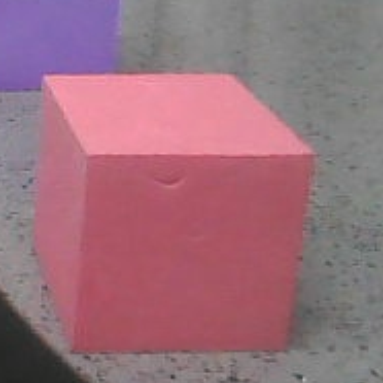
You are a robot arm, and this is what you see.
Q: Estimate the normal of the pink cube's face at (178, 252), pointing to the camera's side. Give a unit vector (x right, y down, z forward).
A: (0.26, 0.46, -0.85)
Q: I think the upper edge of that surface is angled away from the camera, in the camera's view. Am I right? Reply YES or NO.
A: NO
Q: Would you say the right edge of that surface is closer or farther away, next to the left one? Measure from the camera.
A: farther away
